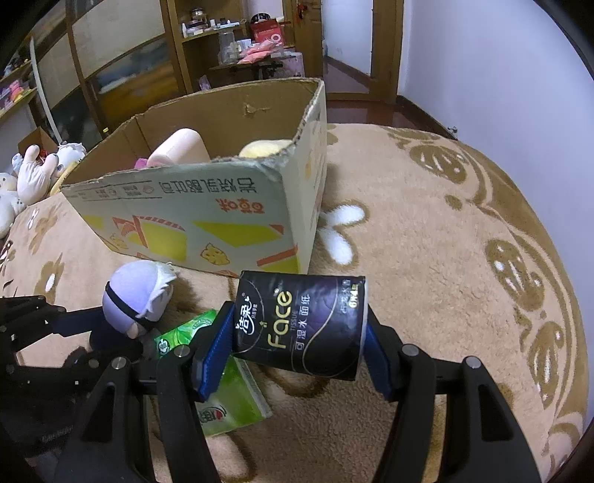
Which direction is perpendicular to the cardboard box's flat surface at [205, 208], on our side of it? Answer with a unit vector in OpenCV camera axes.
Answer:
[-0.18, 0.80, -0.57]
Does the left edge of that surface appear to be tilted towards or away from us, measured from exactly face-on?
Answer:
Away.
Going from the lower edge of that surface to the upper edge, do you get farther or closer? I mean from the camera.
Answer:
Closer.
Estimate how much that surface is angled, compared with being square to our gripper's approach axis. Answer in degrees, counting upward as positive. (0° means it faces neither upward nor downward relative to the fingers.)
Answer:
-41
